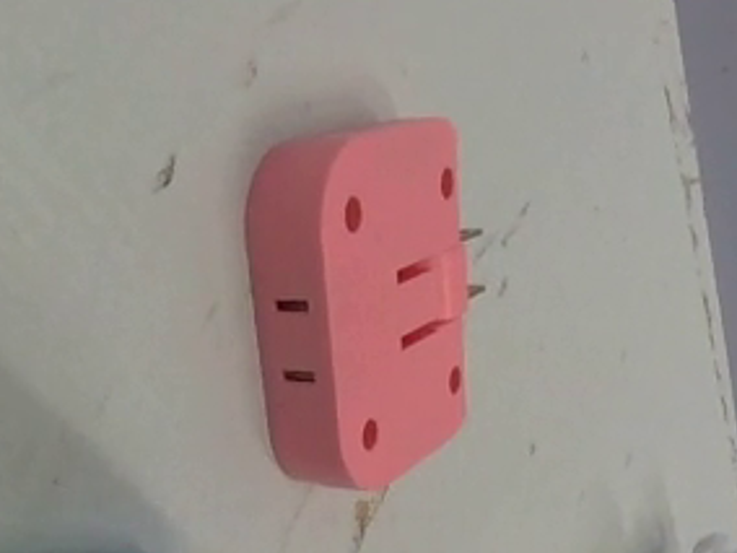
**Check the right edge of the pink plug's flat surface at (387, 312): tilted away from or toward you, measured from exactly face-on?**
Away

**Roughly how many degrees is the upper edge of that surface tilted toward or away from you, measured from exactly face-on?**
4° toward

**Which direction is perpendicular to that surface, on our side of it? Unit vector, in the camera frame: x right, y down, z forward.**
x=0.85, y=0.02, z=-0.52

